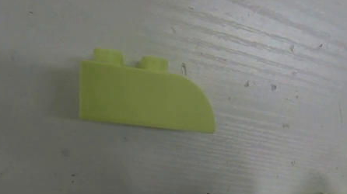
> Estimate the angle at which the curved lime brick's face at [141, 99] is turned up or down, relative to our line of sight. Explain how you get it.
Normal (right, down, forward): x=0.11, y=0.04, z=-0.99
Result: 3° down
